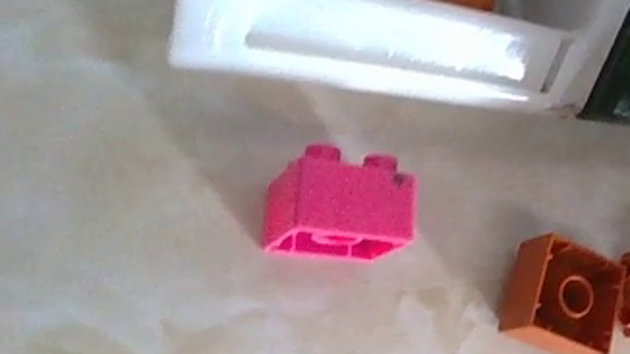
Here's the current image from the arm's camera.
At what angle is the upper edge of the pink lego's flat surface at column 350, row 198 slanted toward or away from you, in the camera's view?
Away from me by 14°
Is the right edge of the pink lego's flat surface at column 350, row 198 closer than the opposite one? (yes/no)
No
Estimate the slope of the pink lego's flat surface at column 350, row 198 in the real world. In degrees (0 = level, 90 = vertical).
1°
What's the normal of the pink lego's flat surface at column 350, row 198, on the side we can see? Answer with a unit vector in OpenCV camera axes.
(0.28, -0.25, -0.93)
